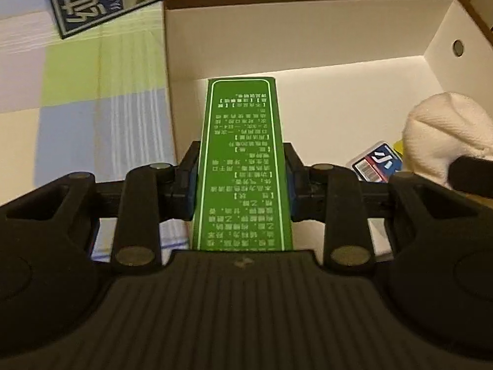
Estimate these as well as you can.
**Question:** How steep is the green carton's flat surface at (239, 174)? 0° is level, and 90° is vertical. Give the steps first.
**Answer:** Normal (right, down, forward): (-0.05, -0.56, -0.83)
Up: (0.10, -0.39, -0.92)
Result: 14 degrees.

